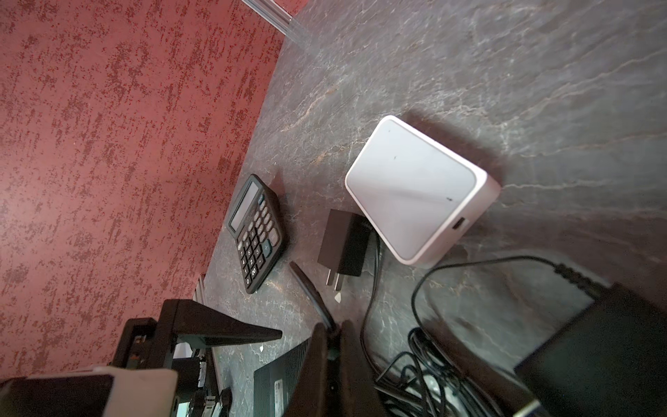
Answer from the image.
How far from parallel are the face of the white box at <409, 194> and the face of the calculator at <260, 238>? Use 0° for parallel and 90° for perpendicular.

8 degrees

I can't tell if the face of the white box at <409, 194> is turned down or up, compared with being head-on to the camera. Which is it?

Up

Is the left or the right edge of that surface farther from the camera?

Left

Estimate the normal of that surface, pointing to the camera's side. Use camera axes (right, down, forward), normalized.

[-0.76, -0.26, -0.60]

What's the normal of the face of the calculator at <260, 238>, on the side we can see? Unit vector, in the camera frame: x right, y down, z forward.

[-0.70, -0.17, -0.69]

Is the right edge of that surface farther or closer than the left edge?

Closer

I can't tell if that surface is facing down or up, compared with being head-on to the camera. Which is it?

Up

